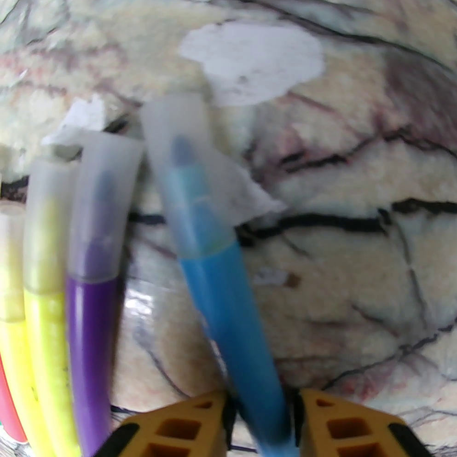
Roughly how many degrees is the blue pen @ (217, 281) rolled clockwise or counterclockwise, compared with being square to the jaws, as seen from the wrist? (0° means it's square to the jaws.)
16° counterclockwise

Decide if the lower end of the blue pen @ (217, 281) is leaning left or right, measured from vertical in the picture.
right

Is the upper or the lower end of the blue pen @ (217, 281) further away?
the lower end

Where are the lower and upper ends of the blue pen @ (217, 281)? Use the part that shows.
(286, 454) and (163, 97)

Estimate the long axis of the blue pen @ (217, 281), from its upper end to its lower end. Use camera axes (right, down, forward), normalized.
(0.29, 0.95, 0.15)

